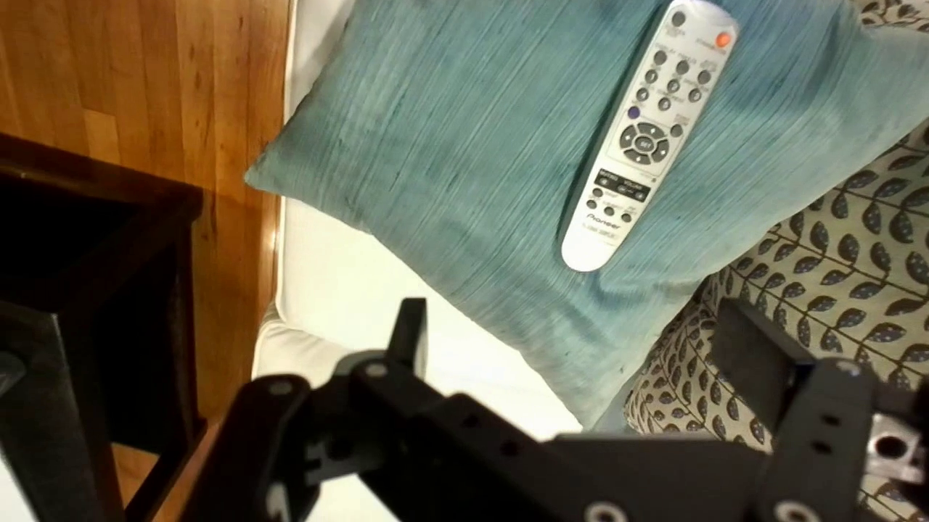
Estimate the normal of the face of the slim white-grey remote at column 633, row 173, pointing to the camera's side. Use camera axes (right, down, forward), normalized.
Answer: [0.01, 0.37, -0.93]
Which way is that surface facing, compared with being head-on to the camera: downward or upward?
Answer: Down
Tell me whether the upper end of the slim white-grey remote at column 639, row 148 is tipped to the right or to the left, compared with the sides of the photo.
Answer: Right
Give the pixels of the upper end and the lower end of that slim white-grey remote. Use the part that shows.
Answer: column 713, row 3 and column 577, row 271
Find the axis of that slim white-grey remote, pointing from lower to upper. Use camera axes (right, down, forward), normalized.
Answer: [0.36, -0.87, -0.35]
